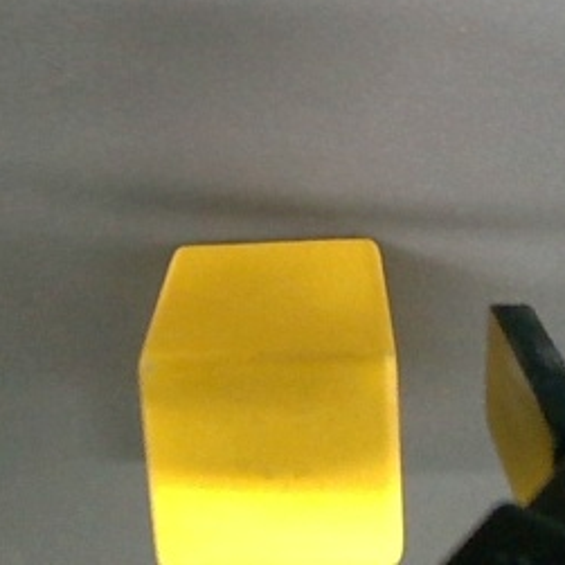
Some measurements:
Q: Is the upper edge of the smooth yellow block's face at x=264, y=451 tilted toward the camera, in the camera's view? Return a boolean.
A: true
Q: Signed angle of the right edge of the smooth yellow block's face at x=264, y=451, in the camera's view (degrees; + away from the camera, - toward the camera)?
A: -3
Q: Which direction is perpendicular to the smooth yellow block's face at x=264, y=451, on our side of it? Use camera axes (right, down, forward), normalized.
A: (-0.02, 0.38, -0.93)
